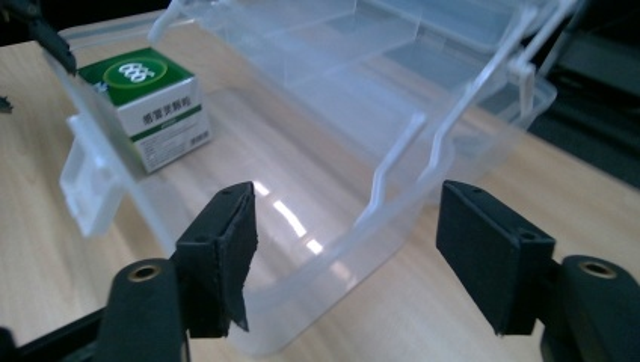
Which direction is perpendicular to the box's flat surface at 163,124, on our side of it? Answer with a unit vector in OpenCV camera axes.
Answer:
[0.72, 0.51, -0.47]
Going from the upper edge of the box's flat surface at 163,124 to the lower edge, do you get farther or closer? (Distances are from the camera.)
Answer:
Farther.
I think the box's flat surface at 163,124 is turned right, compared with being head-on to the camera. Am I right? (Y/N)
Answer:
Y
